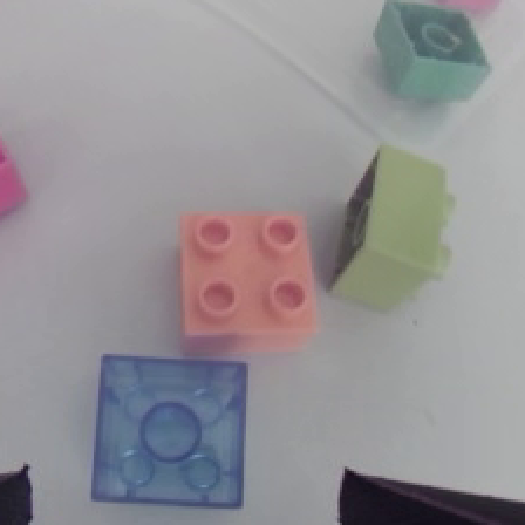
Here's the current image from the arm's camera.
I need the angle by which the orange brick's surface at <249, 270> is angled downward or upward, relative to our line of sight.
upward by 24°
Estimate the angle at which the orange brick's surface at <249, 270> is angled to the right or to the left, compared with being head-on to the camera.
to the right by 8°
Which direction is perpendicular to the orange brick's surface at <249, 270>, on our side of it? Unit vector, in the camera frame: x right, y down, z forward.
[0.14, -0.42, -0.90]
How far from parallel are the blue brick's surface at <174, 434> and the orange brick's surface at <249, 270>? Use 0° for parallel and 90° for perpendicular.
2°
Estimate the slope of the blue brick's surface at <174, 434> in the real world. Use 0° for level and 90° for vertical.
1°
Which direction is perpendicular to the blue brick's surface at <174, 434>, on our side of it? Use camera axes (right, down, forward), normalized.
[0.15, -0.38, -0.91]
